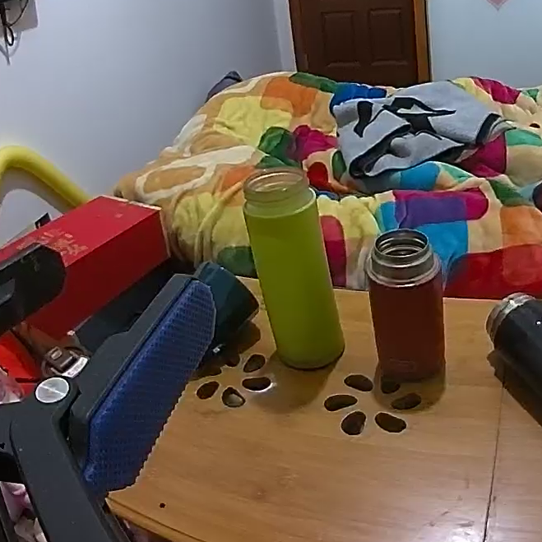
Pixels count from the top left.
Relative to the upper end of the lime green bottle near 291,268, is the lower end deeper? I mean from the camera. Yes
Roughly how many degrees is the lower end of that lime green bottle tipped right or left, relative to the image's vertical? 13° right
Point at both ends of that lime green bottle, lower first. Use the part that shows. 316,368 and 271,168
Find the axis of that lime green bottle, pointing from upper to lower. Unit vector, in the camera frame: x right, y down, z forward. (0.19, 0.84, 0.50)
